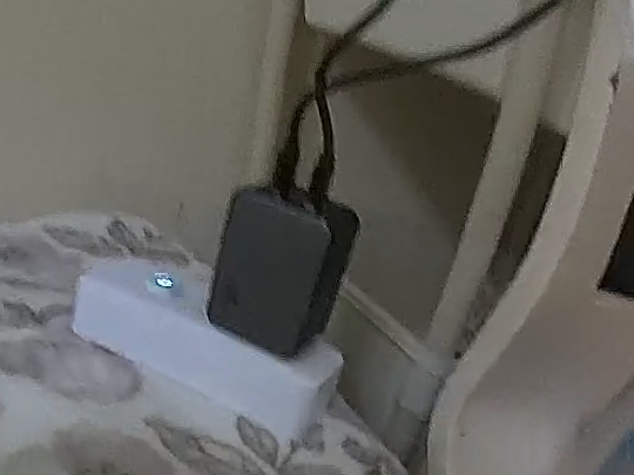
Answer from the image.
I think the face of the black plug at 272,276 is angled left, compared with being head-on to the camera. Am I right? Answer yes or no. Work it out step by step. Normal (right, down, forward): x=-0.25, y=0.24, z=-0.94
Result: yes
